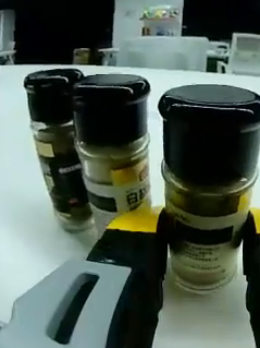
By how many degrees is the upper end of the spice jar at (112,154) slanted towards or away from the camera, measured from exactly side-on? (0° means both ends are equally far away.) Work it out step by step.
Ends: upper (112,74); lower (120,233)
Axis, lower to upper (right, down, forward): (-0.02, -0.87, -0.50)
Result: Towards by 28 degrees.
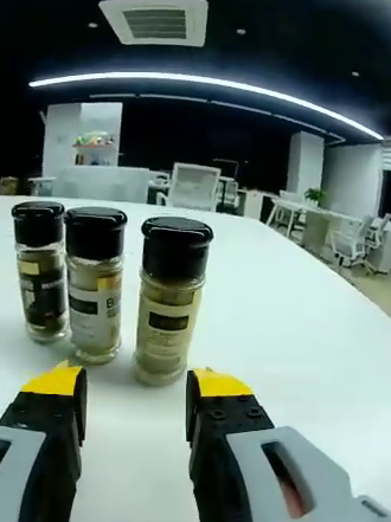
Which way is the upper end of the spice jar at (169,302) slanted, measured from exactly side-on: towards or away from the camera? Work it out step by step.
Ends: upper (180,217); lower (155,385)
Axis, lower to upper (right, down, forward): (0.15, -0.94, -0.31)
Result: Towards.
